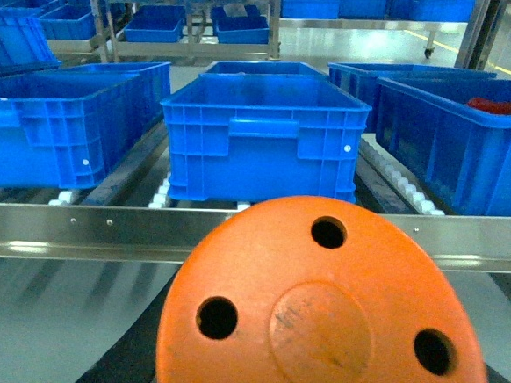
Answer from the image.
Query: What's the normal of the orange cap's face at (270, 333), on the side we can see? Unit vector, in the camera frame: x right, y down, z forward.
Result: [-0.01, -0.49, -0.87]
